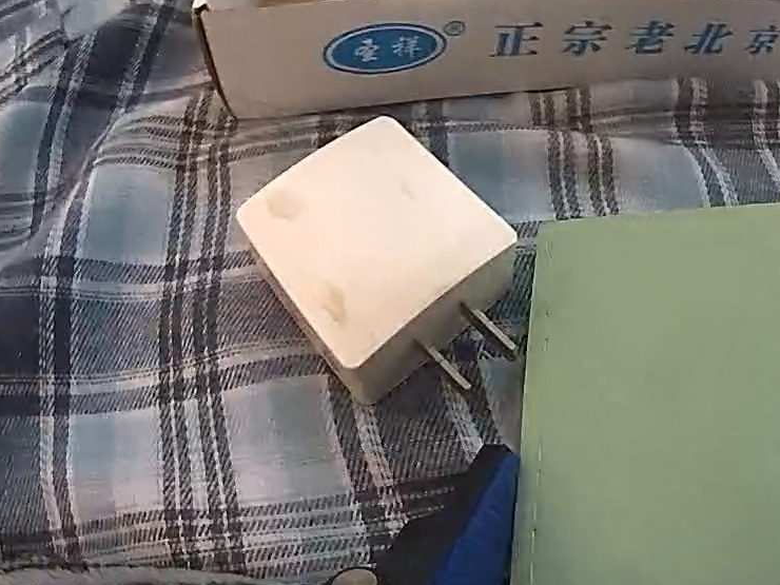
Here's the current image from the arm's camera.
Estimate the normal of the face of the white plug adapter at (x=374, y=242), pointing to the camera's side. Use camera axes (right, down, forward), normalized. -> x=-0.10, y=-0.49, z=-0.87
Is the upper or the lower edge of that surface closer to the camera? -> The lower edge
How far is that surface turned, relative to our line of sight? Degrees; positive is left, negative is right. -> 8
